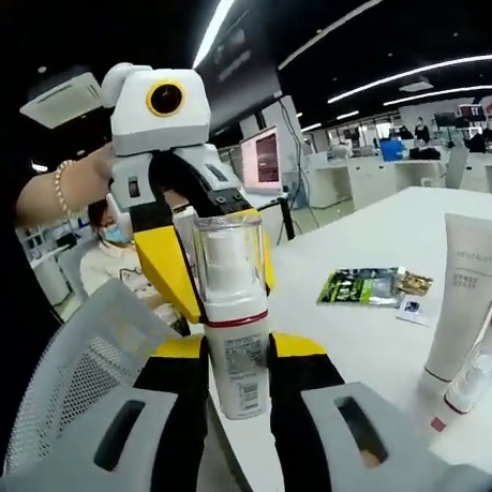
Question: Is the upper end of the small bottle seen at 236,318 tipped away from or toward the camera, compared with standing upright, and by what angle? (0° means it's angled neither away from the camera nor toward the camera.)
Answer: away by 12 deg

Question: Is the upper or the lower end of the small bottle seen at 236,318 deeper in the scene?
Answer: lower

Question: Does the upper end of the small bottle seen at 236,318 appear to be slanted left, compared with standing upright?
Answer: no

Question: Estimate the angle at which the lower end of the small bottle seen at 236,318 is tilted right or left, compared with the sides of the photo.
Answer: right by 6 deg

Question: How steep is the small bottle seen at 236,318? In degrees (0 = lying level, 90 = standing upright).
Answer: 72 deg

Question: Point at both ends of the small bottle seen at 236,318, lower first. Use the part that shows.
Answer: 247,418 and 227,216

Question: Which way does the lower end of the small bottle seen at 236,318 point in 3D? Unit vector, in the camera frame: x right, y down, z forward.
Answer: [0.08, 0.99, 0.08]

